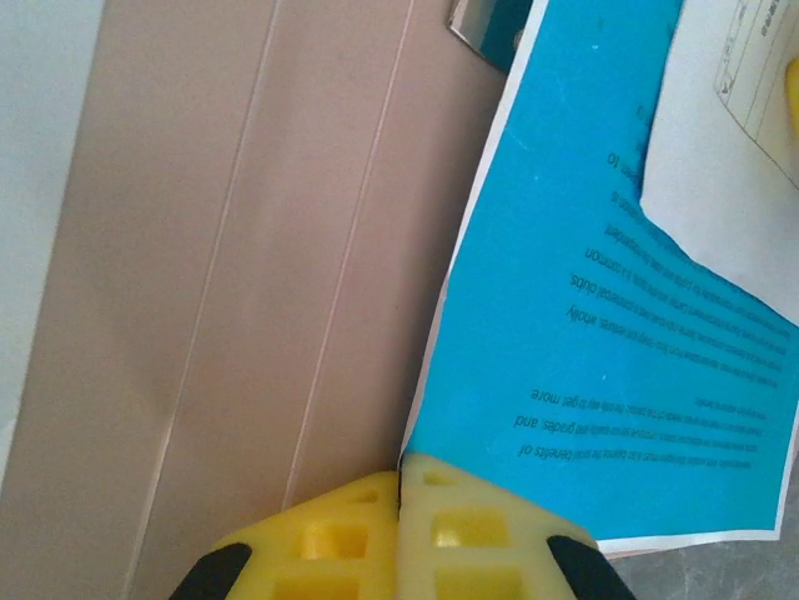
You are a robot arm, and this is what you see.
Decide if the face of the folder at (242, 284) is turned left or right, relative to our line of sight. Right.
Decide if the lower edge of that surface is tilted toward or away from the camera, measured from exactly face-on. Away.
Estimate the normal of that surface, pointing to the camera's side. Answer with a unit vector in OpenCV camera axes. [0.53, 0.18, -0.83]
